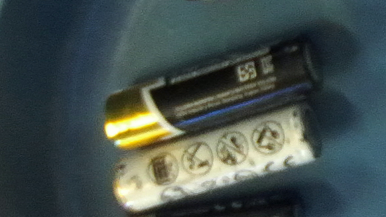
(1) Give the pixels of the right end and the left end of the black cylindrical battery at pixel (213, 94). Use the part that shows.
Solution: (315, 63) and (103, 128)
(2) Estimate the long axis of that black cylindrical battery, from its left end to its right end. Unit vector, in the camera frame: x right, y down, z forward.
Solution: [0.89, -0.28, -0.37]
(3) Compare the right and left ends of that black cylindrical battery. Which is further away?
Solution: left
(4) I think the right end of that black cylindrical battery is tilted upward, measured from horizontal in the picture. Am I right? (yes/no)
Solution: yes
